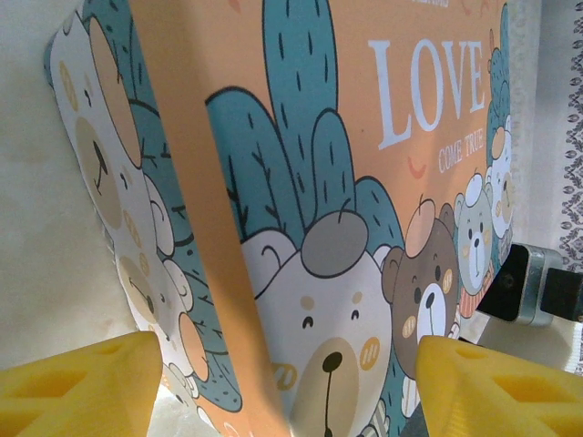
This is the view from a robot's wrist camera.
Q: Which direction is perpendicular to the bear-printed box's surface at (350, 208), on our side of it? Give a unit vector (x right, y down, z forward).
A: [0.70, 0.06, -0.71]
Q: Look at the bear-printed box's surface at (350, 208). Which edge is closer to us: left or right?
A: Left.
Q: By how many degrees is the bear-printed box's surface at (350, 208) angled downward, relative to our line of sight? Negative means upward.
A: 4
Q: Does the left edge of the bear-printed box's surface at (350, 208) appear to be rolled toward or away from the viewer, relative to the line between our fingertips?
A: Toward.
